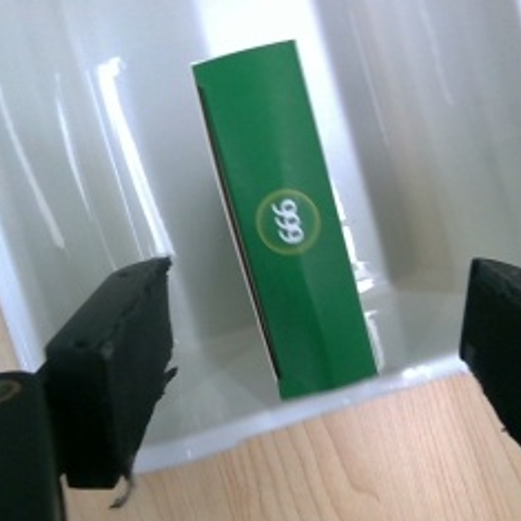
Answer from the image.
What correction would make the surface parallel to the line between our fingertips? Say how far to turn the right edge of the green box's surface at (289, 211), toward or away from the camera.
turn it toward the camera by 1°
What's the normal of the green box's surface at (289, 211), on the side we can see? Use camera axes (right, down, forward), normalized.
[-0.01, 0.06, -1.00]
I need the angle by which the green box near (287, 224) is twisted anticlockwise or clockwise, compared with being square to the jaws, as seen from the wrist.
anticlockwise by 17°
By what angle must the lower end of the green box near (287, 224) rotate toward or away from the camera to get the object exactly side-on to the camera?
0°
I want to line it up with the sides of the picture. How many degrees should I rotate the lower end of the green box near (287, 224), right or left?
turn it left by 16°
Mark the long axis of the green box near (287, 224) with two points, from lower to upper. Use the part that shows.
(332, 388) and (238, 52)
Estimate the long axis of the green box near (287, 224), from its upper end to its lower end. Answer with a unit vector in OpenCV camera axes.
[0.27, 0.96, 0.05]
